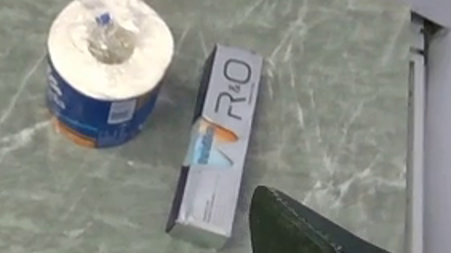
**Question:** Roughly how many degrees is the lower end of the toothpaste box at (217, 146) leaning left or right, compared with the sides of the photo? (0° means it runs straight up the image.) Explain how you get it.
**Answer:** Ends: lower (198, 244); upper (235, 47)
Result: 11° left

